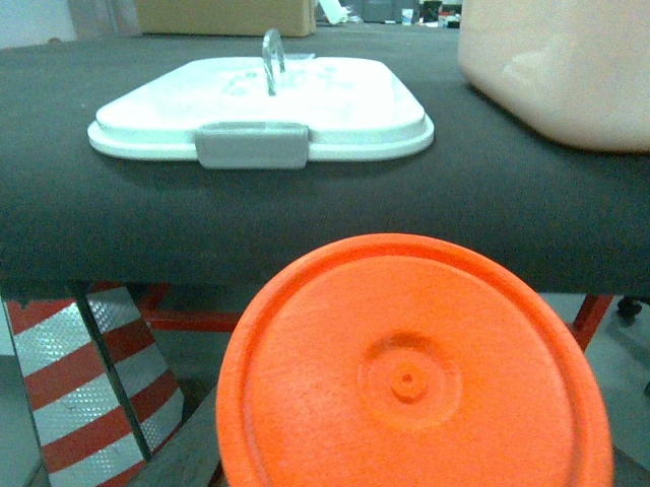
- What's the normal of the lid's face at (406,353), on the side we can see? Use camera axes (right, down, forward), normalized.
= x=0.01, y=-0.26, z=-0.96
